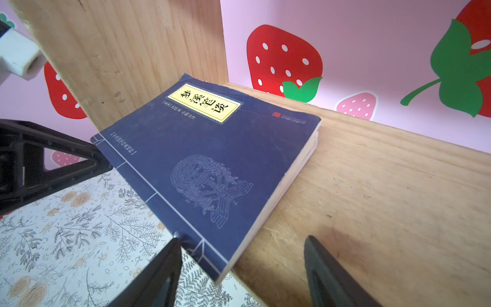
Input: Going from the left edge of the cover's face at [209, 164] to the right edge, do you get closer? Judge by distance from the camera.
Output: Yes.
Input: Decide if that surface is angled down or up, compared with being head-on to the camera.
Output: Up.
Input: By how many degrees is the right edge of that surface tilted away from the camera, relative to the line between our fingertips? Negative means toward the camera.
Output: -8
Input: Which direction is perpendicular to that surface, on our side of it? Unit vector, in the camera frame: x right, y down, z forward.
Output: (-0.12, -0.66, -0.74)
